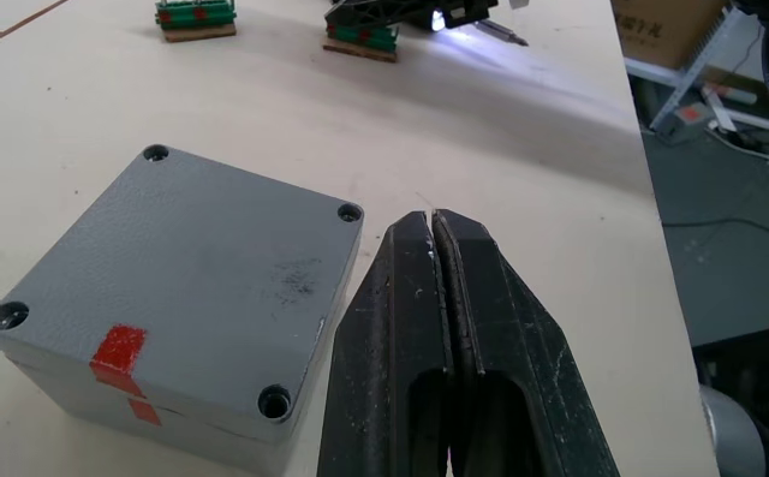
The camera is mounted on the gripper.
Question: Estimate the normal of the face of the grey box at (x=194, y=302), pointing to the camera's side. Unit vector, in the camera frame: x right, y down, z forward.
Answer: (0.20, -0.59, -0.78)

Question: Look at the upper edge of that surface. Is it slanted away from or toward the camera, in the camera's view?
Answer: away from the camera

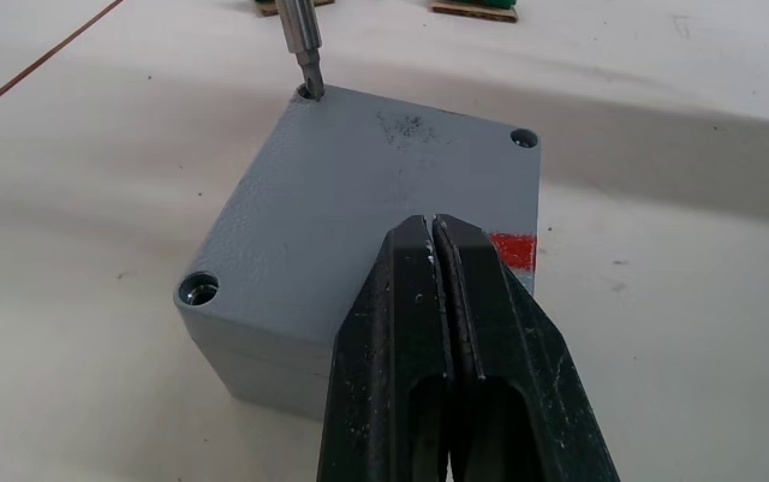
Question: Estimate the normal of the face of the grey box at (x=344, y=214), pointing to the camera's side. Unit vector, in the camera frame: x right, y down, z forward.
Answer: (0.10, -0.55, -0.83)

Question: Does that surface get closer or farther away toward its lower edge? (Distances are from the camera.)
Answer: closer

